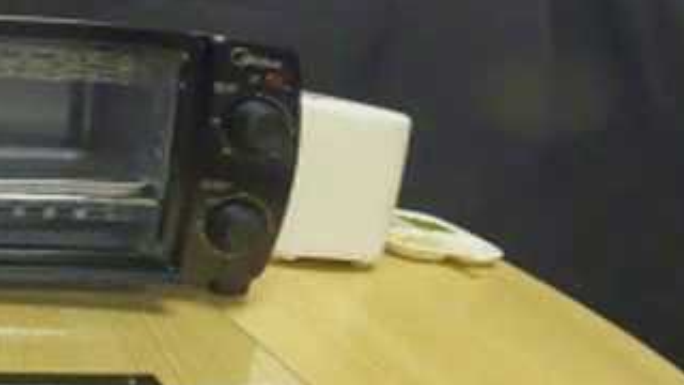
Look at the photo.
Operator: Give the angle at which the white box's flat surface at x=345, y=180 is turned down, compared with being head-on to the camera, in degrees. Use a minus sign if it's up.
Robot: 21
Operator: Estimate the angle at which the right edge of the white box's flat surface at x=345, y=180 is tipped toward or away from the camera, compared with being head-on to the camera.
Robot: Away from the camera by 27°
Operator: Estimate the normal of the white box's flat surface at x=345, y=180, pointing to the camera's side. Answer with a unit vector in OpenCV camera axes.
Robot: (0.42, 0.35, -0.84)
